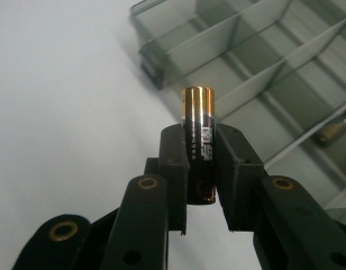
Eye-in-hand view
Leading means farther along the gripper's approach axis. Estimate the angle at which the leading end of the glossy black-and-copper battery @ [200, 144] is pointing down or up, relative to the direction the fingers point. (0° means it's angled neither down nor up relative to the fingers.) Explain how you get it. Ends: upper [197, 86]; lower [202, 204]
Axis, lower to upper (right, down, forward): x=-0.04, y=-1.00, z=0.03
Fingers: x=0.01, y=-0.31, z=0.95
Result: 70° up
